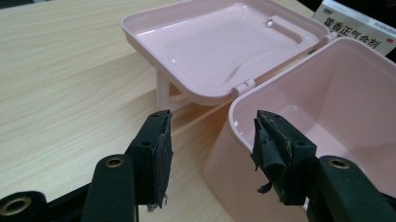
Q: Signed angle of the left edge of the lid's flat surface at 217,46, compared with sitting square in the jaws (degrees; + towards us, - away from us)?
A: 8
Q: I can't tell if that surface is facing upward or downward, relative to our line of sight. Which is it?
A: Upward.
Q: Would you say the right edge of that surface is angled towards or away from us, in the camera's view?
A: Away from us.
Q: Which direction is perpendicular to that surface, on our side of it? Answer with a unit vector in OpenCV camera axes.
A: (0.14, -0.63, -0.77)
